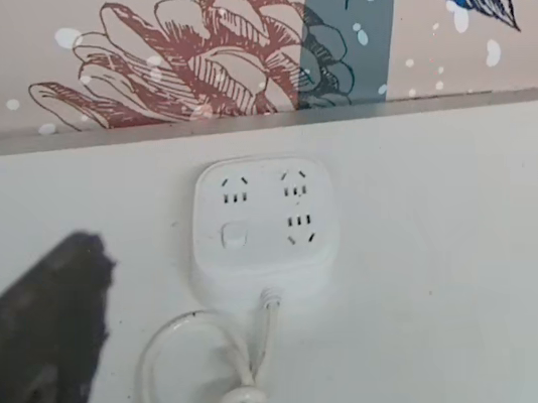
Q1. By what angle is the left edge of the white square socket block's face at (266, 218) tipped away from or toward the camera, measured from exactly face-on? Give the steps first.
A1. Normal (right, down, forward): [0.04, -0.67, -0.74]
Result: Toward by 3 degrees.

